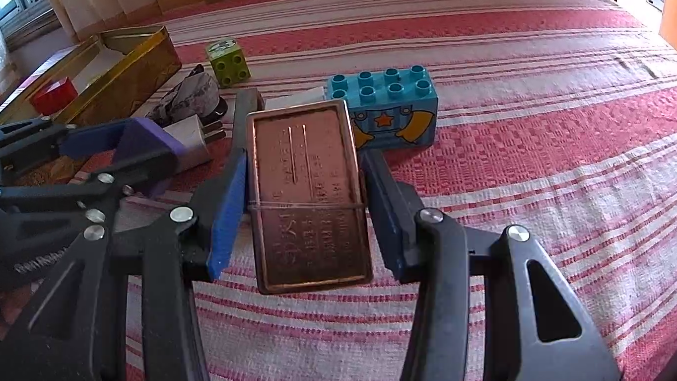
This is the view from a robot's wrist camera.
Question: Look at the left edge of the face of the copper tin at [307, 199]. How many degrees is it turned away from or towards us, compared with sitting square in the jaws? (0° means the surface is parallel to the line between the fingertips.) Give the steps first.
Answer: Normal (right, down, forward): (-0.04, -0.24, -0.97)
Line between the fingertips: (0.99, -0.02, 0.11)
Result: 8° away.

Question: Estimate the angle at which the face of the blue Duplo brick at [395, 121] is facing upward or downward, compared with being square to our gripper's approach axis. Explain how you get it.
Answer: Normal (right, down, forward): (-0.01, 0.79, -0.62)
Fingers: (-0.10, -0.59, 0.80)
Result: 16° down.

